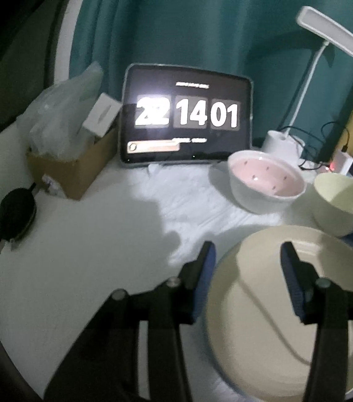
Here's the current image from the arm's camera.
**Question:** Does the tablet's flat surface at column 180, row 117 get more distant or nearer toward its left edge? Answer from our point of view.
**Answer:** nearer

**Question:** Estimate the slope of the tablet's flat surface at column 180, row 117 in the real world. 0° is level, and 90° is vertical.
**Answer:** 61 degrees

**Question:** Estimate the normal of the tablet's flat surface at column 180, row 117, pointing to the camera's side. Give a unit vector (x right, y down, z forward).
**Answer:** (0.19, 0.22, -0.96)

